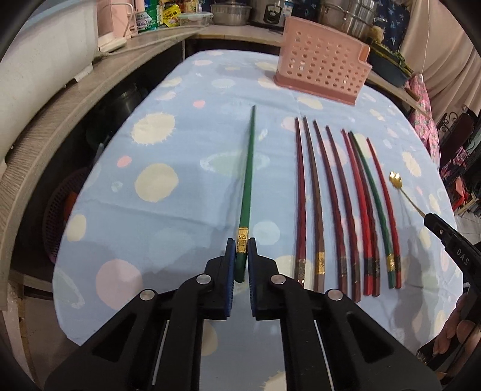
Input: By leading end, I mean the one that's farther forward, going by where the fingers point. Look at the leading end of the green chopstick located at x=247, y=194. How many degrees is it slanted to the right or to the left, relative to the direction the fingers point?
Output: 6 degrees to the right
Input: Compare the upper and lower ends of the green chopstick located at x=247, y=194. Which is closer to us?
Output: the lower end
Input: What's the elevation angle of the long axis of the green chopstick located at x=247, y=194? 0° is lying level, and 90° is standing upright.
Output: 10 degrees
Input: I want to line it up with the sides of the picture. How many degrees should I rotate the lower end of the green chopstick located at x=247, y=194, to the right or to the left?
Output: turn it 5 degrees to the right
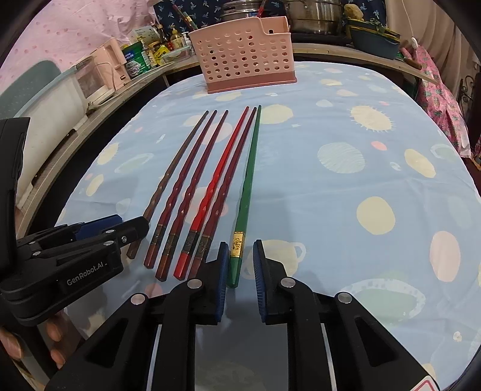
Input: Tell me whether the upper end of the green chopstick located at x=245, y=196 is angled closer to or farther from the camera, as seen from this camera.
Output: farther from the camera
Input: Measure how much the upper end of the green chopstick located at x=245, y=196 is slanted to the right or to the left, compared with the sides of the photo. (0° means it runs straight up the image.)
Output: 9 degrees to the right
